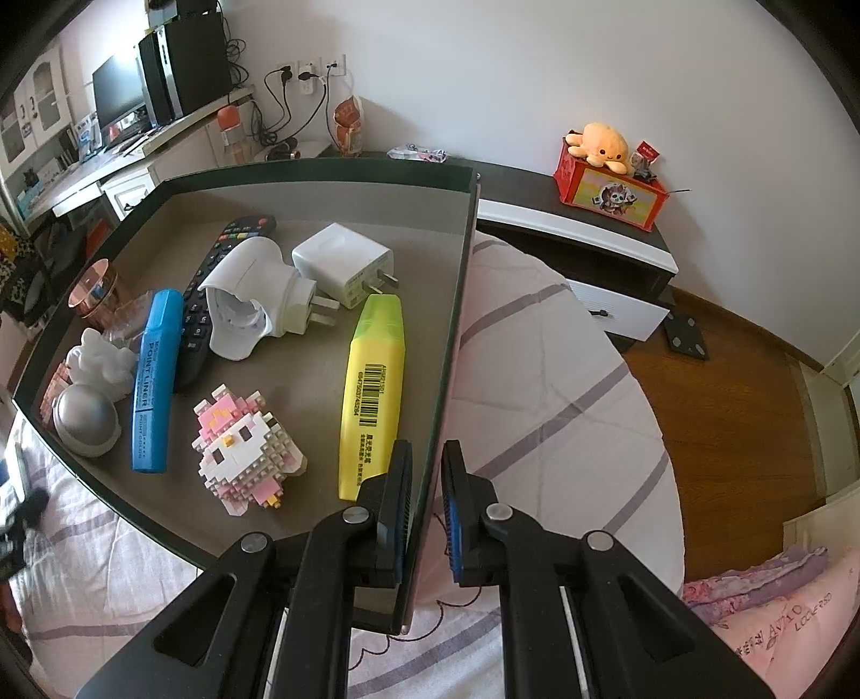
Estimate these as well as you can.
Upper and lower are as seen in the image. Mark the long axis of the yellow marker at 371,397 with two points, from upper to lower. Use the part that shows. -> 387,293 and 358,502
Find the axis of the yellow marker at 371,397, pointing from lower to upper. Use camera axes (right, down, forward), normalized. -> (0.06, -0.87, 0.48)
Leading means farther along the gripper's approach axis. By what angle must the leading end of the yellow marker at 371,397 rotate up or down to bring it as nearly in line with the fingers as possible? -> turn it down by 50°
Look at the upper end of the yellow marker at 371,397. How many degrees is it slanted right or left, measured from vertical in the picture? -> right by 8°
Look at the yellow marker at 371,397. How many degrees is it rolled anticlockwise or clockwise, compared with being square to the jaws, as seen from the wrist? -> clockwise by 5°
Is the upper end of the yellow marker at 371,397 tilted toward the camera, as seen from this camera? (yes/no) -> no
